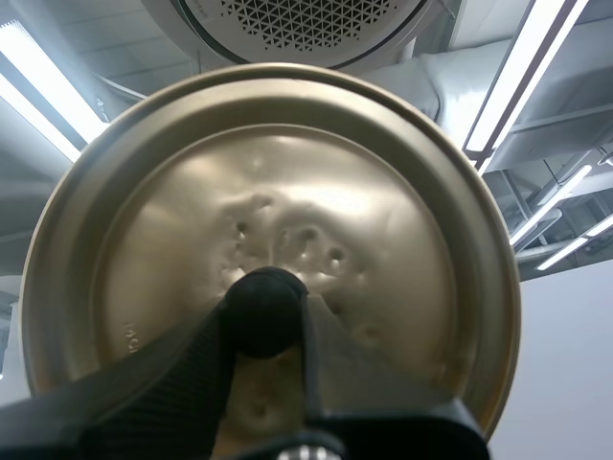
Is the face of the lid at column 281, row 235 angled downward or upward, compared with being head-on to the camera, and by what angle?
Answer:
3 deg up
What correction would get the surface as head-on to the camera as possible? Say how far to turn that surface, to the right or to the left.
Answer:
turn it 4 deg right
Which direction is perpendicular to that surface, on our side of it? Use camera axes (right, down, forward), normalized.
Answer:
x=-0.01, y=-0.06, z=-1.00
